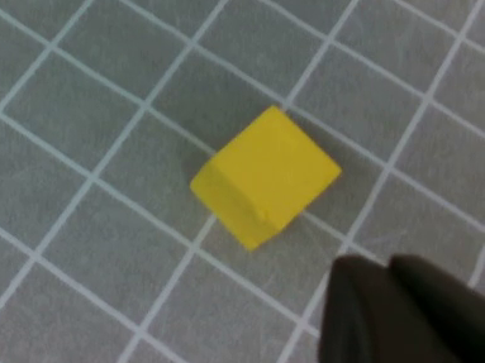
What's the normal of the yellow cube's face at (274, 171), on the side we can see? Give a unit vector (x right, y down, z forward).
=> [0.30, -0.29, -0.91]
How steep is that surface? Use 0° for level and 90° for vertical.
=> 2°
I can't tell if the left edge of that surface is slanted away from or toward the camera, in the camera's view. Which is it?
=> Toward
